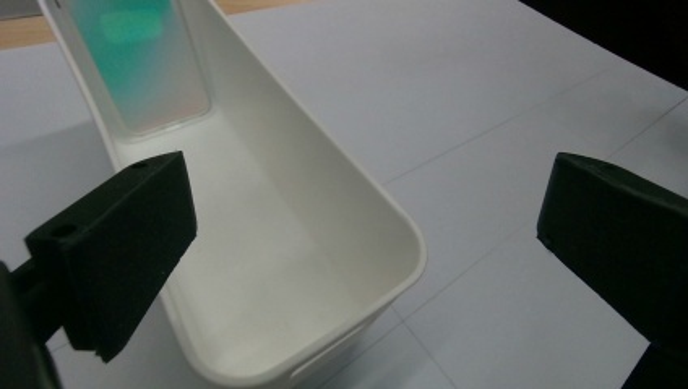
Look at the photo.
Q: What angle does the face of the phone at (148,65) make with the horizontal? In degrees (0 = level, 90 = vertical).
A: 70 degrees.
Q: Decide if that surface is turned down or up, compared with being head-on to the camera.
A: Down.
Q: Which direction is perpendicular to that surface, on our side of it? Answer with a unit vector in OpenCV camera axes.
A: [0.51, 0.47, -0.72]
